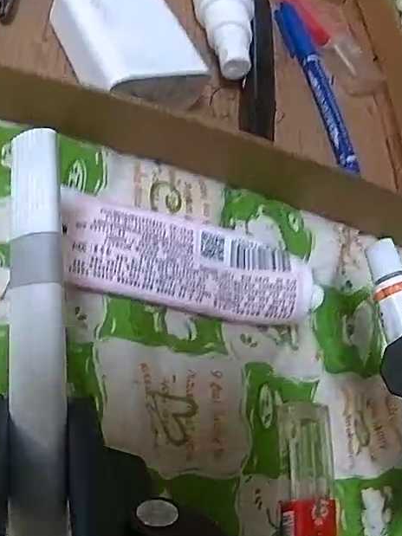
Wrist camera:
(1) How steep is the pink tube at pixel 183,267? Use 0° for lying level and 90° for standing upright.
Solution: 7°
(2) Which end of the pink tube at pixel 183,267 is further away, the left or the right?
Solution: The right end
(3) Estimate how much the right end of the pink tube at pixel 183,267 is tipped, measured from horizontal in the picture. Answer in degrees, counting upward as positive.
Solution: -13
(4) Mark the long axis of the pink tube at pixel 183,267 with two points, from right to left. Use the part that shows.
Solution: 313,298 and 52,236
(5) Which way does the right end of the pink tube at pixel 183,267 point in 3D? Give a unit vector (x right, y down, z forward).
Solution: (0.92, 0.22, 0.32)
